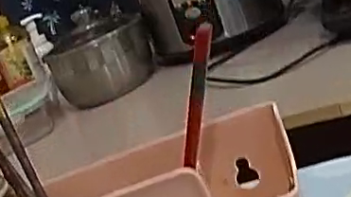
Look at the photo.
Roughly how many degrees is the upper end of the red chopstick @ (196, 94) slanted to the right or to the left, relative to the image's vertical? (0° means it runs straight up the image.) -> 6° right
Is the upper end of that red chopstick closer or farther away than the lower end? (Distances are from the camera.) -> closer
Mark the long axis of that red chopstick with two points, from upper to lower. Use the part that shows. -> (204, 21) and (190, 167)
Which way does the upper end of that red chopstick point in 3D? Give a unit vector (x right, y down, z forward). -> (0.07, -0.91, -0.41)
